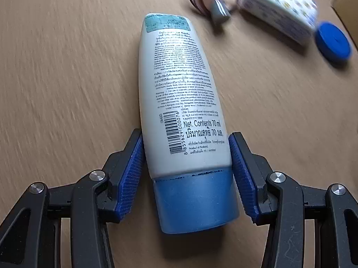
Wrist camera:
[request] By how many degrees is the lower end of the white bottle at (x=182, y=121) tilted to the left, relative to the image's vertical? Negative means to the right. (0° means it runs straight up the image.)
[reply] -10
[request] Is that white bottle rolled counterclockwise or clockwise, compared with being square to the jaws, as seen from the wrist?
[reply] CCW.
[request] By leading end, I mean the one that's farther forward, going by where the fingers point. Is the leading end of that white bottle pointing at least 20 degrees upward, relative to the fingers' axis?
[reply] Yes.
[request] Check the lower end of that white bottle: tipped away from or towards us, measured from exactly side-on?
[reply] Towards.
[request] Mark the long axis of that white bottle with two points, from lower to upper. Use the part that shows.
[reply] (x=203, y=229) and (x=163, y=11)
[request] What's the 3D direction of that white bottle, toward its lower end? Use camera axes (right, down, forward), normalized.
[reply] x=0.16, y=0.95, z=-0.26
